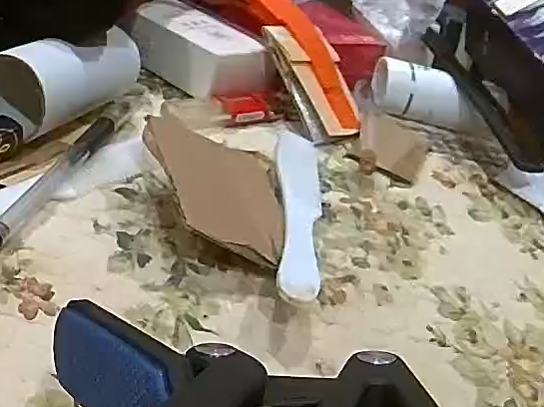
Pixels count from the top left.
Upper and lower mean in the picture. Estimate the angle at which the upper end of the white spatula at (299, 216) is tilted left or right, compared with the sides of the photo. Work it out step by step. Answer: Ends: upper (296, 129); lower (298, 303)
Result: left by 1°
